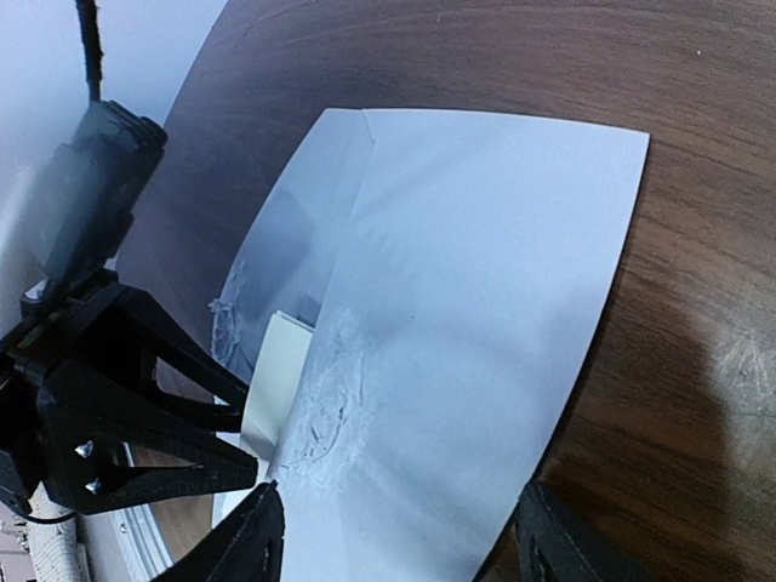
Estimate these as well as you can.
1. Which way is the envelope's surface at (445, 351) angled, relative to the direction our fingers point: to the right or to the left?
to the left
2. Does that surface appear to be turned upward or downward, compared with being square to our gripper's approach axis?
upward
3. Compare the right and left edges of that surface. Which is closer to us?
the right edge
